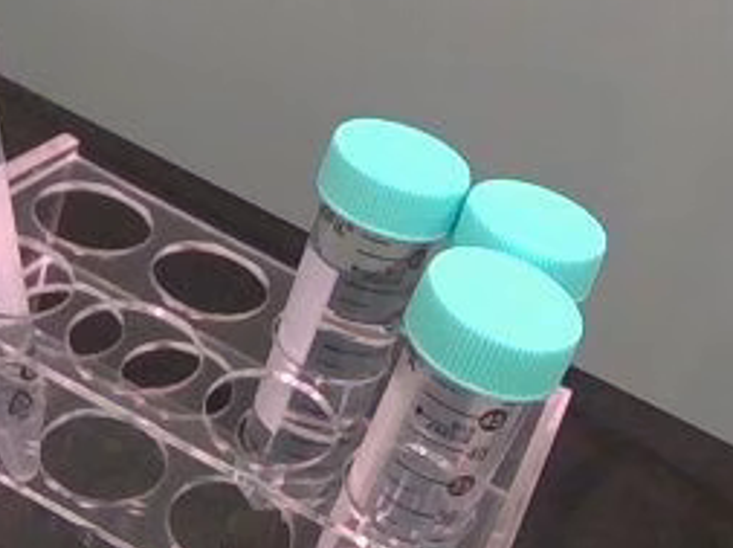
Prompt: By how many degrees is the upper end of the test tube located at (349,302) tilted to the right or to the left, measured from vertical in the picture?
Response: 20 degrees right

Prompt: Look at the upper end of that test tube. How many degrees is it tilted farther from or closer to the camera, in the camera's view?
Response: 34 degrees closer

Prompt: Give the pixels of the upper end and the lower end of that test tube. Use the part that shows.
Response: (413,127) and (281,486)

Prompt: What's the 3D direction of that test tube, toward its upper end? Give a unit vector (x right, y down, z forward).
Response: [0.29, -0.80, -0.52]

